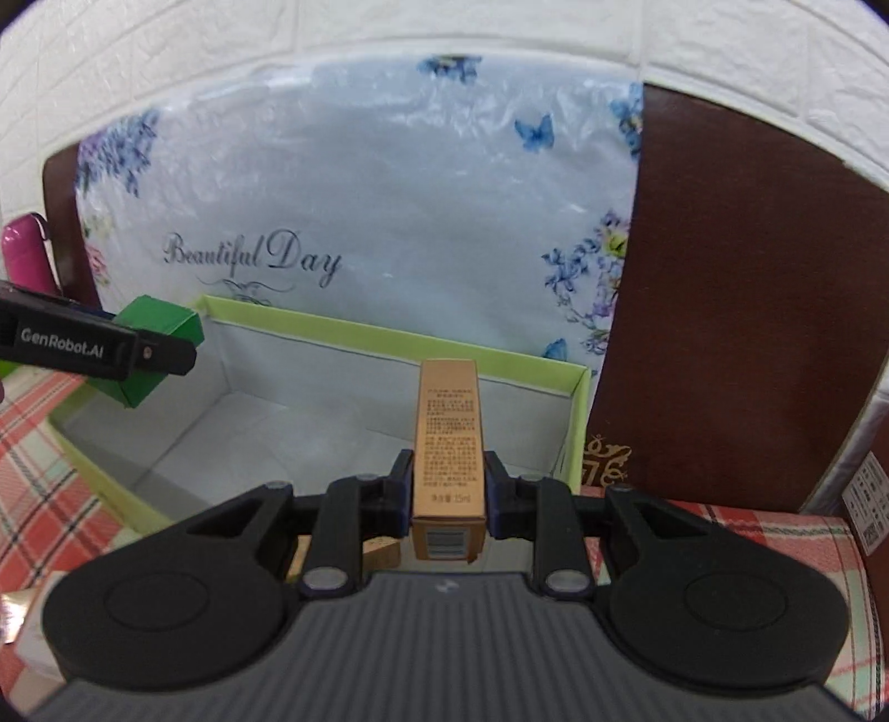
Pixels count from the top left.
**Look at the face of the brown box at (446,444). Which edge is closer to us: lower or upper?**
The lower edge.

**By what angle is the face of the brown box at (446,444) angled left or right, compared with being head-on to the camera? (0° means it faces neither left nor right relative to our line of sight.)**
Left by 3 degrees.

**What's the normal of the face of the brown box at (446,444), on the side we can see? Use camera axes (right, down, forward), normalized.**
[-0.04, -0.75, -0.66]

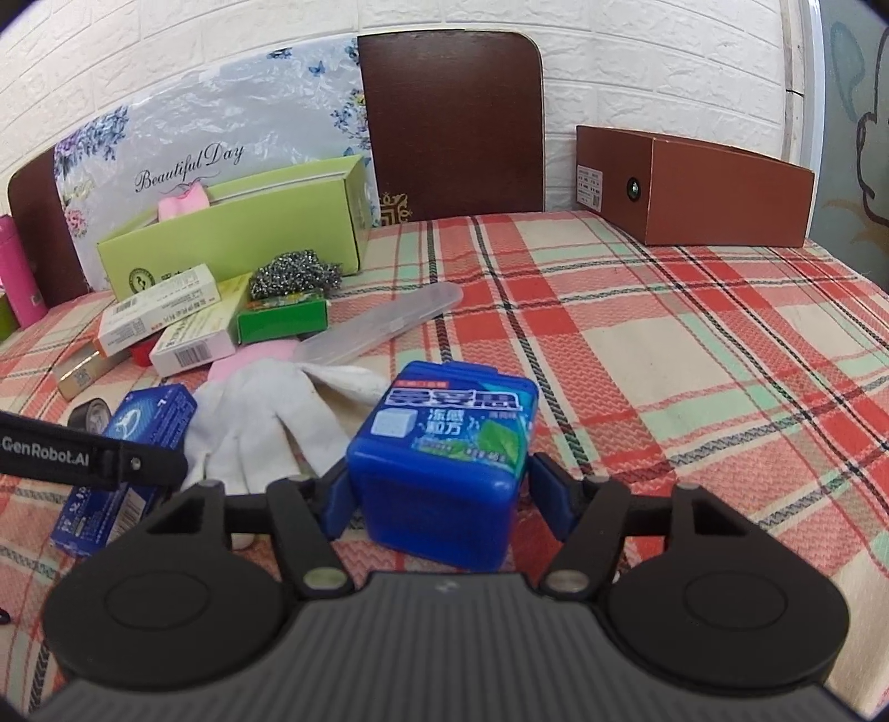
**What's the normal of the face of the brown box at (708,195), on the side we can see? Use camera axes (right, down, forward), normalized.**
[0.12, 0.58, -0.81]

